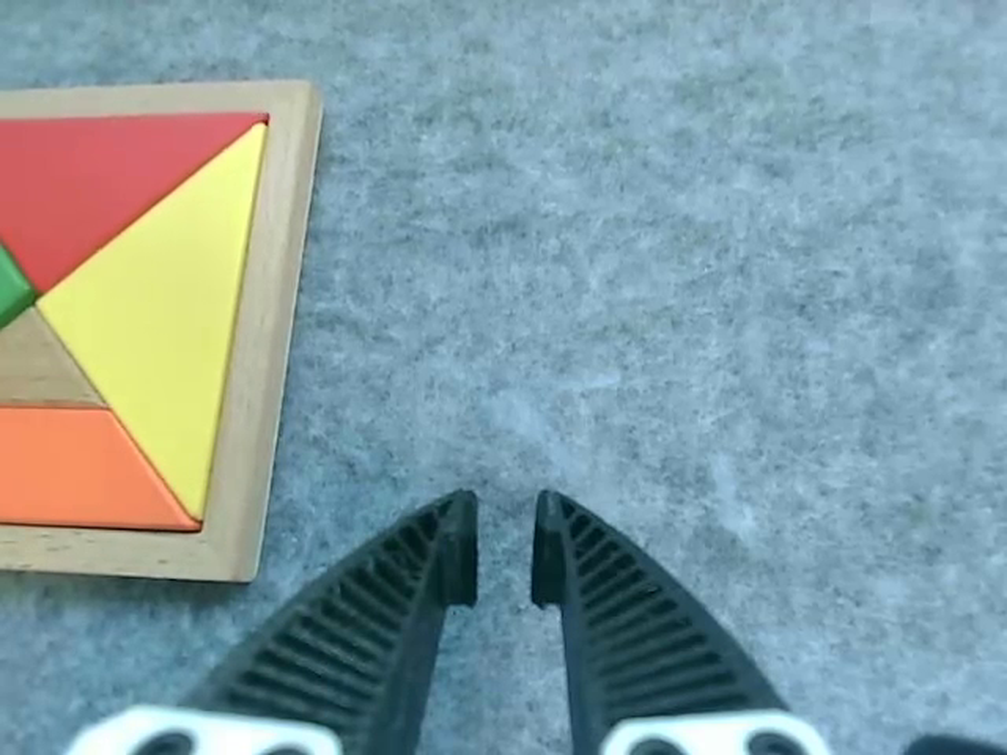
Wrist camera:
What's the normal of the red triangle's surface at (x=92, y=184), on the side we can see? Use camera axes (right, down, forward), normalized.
[-0.12, -0.30, -0.95]
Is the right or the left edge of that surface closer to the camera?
right
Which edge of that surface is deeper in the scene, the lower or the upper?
upper
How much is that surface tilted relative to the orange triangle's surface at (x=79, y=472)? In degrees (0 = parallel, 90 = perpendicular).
2 deg
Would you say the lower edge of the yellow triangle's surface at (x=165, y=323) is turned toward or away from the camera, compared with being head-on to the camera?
toward
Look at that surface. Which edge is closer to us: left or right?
right
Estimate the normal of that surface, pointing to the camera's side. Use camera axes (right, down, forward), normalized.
[-0.10, -0.29, -0.95]
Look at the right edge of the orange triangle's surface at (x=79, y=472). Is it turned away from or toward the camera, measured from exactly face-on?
toward
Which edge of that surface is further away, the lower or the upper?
upper
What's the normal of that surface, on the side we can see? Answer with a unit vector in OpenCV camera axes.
[-0.11, -0.27, -0.96]
